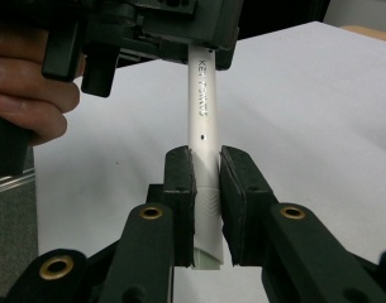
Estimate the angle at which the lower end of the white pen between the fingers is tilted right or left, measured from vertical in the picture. Right by 3°.
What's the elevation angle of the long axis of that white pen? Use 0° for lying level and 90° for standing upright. 29°.
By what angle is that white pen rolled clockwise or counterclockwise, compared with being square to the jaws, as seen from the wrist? Counterclockwise by 2°.
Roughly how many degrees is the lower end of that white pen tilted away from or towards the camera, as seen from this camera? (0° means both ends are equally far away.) Towards by 24°.
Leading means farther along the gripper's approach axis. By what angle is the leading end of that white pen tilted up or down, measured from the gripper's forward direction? Up by 51°.
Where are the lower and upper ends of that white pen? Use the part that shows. x=211, y=268 and x=198, y=45
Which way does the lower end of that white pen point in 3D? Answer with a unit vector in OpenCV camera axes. [0.04, 0.93, -0.36]
